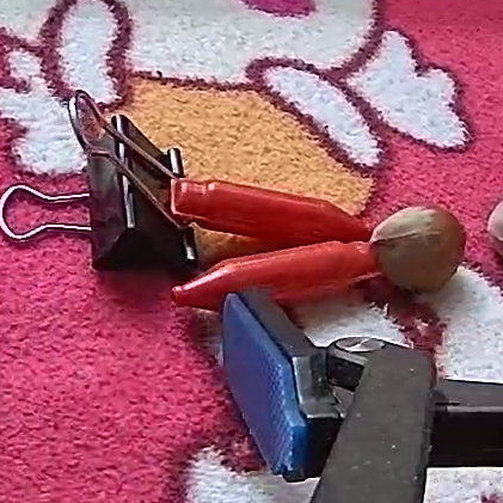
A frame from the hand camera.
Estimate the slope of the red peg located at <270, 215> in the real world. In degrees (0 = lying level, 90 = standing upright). 5 degrees.
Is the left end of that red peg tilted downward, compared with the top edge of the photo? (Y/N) N
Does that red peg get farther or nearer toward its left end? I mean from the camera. Nearer.
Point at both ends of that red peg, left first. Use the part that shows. <168, 198> and <371, 231>
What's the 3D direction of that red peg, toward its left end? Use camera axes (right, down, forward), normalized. [-0.95, -0.16, -0.25]
